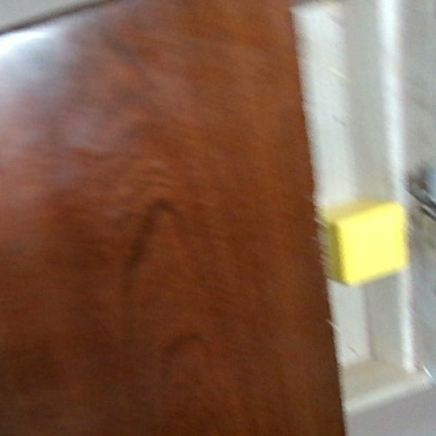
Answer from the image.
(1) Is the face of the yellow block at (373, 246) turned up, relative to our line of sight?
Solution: No.
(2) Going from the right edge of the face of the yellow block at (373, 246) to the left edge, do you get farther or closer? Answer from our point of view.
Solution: Closer.
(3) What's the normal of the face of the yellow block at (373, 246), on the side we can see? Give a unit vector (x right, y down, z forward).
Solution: (0.47, 0.10, -0.87)
